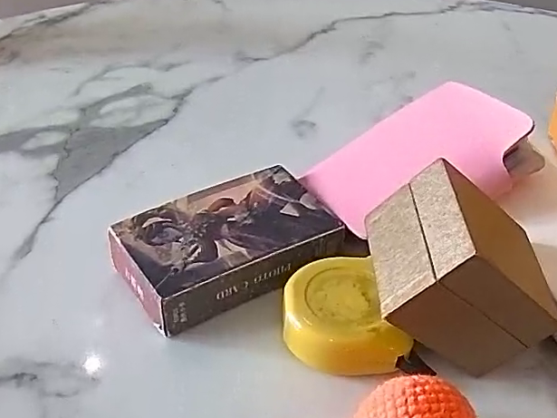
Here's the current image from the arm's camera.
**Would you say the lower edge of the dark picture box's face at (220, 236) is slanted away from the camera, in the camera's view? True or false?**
False

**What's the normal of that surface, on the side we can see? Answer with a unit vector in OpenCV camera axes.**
(0.04, -0.79, -0.61)

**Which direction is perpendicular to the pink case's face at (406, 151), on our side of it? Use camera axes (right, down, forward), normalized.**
(-0.41, -0.69, -0.60)

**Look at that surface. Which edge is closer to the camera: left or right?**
Right

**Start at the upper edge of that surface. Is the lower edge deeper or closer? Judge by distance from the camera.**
Closer

